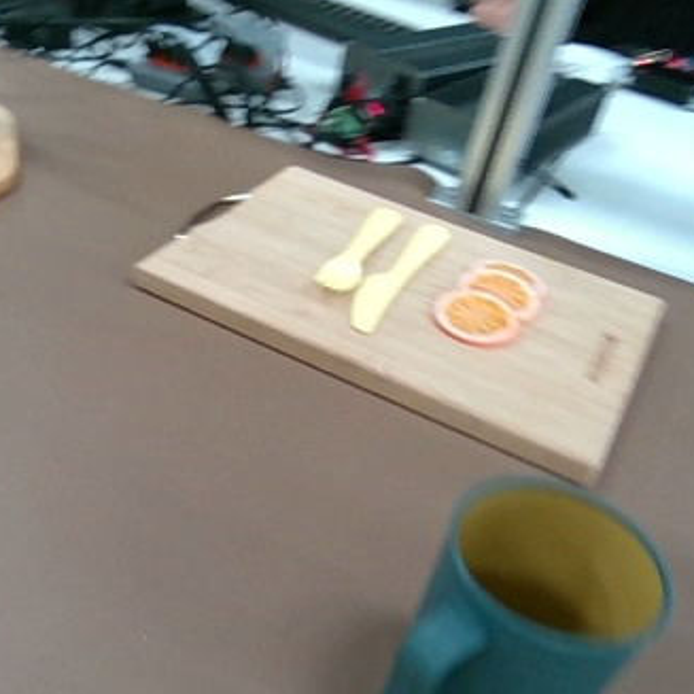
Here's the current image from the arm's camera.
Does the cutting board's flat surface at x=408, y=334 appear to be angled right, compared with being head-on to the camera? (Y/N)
Y
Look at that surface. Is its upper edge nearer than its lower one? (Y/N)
N
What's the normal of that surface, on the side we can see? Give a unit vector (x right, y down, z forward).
[0.20, -0.81, -0.56]
